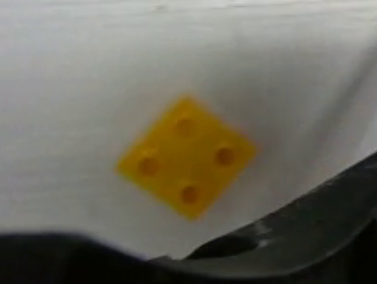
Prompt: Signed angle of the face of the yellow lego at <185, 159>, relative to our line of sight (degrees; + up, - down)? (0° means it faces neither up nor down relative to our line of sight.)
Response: -9

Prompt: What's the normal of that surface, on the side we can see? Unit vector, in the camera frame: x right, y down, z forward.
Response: [0.03, 0.14, -0.99]

